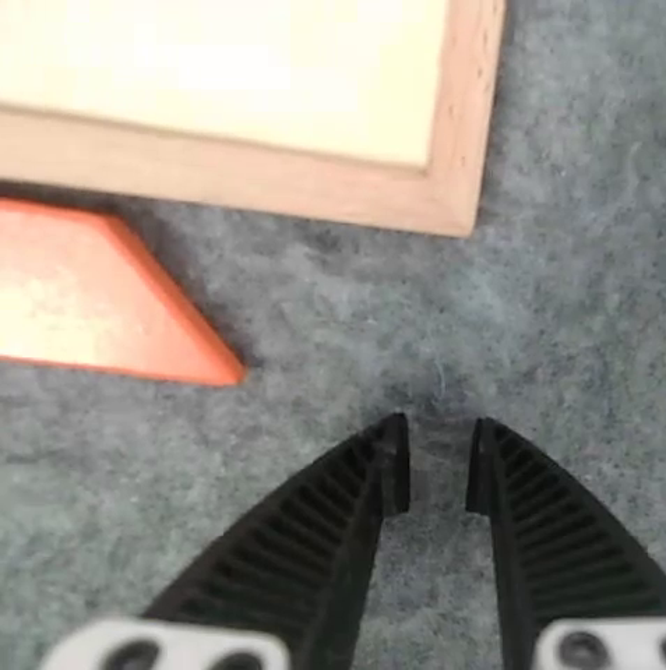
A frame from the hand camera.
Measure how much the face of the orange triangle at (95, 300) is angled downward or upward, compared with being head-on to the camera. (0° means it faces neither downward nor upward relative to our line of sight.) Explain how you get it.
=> Normal (right, down, forward): [-0.04, 0.20, -0.98]
Result: Down by 9°.
